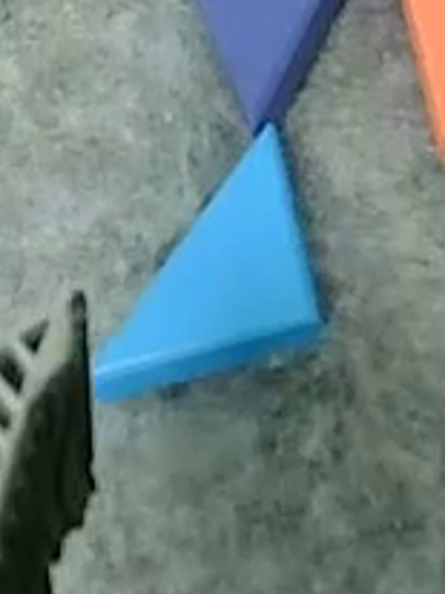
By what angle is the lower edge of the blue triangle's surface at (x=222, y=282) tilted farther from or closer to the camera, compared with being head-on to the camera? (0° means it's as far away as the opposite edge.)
27 degrees closer
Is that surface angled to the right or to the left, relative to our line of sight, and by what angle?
17 degrees left
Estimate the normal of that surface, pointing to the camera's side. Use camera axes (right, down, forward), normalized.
[-0.26, -0.43, -0.87]
